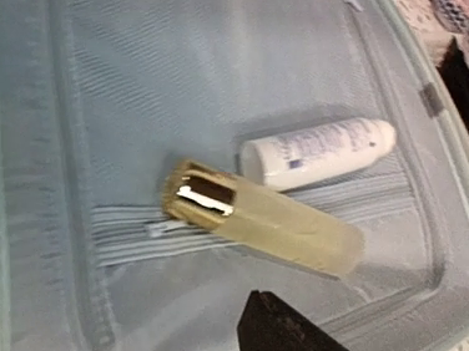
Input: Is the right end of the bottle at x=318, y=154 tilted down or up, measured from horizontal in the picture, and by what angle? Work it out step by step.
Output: Ends: right x=395, y=136; left x=241, y=170
Result: 12° up.
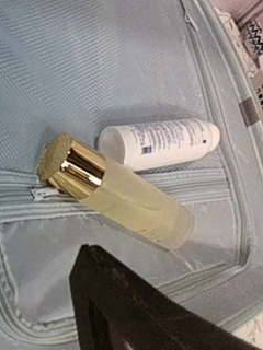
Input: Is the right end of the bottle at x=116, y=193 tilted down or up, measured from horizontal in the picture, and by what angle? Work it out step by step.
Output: Ends: right x=189, y=236; left x=44, y=150
Result: 30° down.
